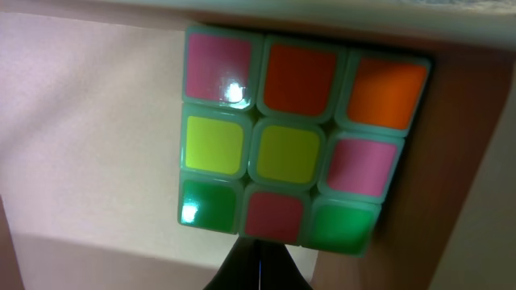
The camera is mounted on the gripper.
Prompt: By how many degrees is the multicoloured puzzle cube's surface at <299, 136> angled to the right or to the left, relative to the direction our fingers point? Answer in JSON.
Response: {"direction": "left", "degrees": 6}

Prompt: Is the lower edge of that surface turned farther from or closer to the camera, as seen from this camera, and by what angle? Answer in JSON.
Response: {"direction": "farther", "degrees": 16}

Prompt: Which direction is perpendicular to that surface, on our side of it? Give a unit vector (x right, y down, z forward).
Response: x=-0.11, y=0.31, z=-0.94

